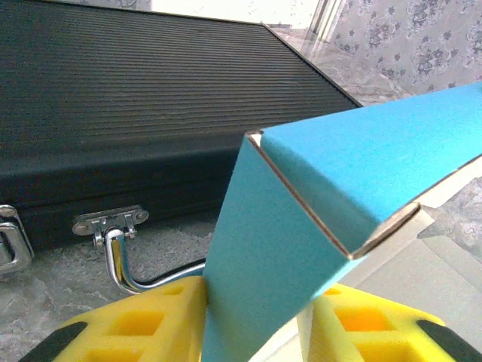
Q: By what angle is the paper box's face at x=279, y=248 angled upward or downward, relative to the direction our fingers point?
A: 4° up.
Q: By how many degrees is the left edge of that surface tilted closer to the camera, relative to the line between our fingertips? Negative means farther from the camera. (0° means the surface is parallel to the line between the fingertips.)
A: -44
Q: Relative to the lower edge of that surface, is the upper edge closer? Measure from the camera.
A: Yes.
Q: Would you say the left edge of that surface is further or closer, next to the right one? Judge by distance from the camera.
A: Further.
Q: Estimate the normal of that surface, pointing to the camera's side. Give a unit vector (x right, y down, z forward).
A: (-0.71, 0.27, -0.65)
